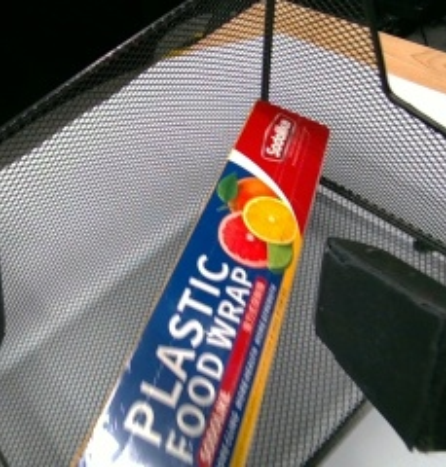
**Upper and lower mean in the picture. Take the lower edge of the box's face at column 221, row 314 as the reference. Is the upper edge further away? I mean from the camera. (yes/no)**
yes

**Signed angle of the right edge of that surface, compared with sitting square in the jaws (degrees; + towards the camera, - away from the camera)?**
-7

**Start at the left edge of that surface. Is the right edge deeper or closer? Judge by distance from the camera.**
deeper

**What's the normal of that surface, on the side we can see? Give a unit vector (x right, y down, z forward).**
[0.31, -0.59, -0.75]

